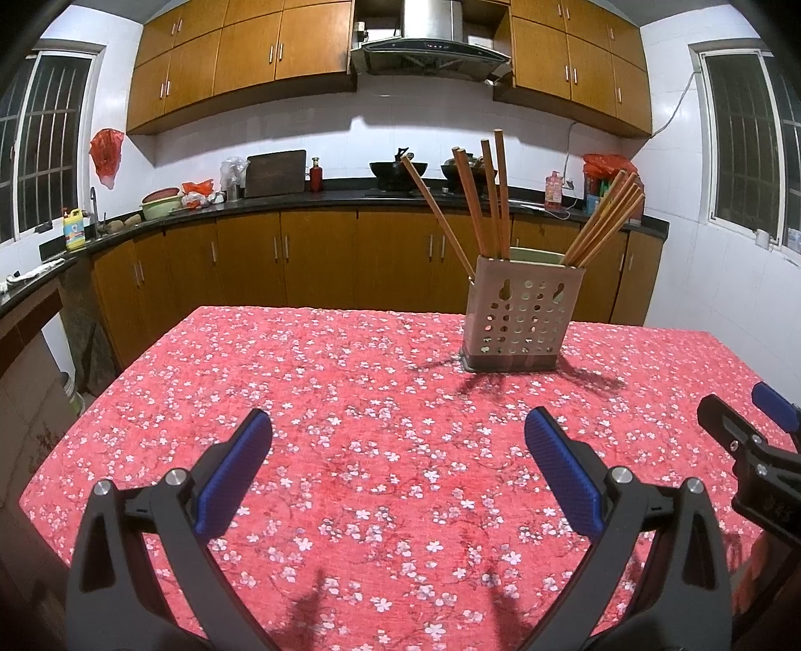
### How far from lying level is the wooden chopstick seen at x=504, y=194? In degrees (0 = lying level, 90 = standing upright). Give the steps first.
Ends: upper x=498, y=129; lower x=506, y=259
Axis, lower to upper (right, down, forward): (-0.22, -0.68, -0.70)
Up: (0.04, -0.89, -0.45)
Result: 66 degrees

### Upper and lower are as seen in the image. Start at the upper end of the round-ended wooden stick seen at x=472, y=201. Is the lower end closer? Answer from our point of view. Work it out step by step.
Ends: lower x=484, y=257; upper x=458, y=146
Axis, upper to lower (right, down, forward): (0.32, 0.60, 0.73)
Result: No

